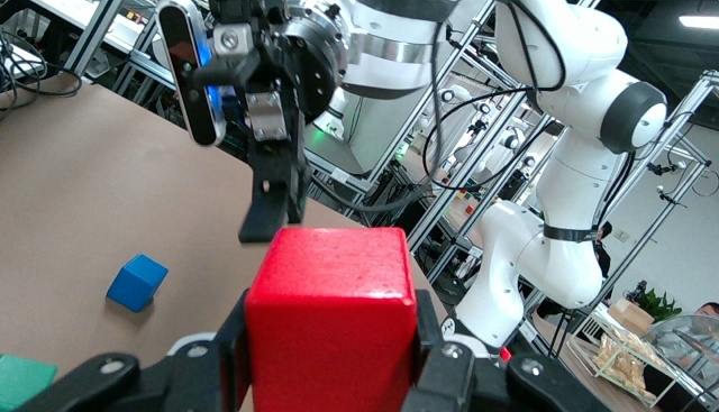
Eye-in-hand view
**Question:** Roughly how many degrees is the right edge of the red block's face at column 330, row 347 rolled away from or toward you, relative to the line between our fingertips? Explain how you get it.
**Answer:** Normal (right, down, forward): x=-0.04, y=0.35, z=-0.94
Line between the fingertips: x=1.00, y=-0.02, z=-0.01
Result: toward me by 2 degrees

